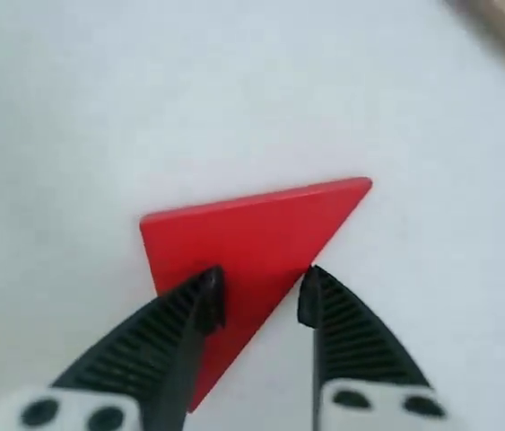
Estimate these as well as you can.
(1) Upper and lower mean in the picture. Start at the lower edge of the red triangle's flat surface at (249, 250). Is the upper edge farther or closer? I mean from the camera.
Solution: Closer.
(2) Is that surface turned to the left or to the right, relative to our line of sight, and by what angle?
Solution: 2 deg left.
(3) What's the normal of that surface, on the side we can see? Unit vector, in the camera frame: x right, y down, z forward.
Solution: x=-0.02, y=0.38, z=-0.93
